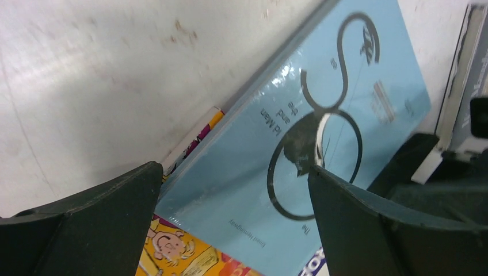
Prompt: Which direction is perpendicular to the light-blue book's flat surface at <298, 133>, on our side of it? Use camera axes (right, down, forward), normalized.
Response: [0.45, 0.23, -0.86]

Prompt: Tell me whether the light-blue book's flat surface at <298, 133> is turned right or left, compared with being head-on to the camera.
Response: Right

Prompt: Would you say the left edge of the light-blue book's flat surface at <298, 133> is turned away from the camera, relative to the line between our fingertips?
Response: No

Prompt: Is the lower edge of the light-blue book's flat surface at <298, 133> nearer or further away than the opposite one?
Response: Further away

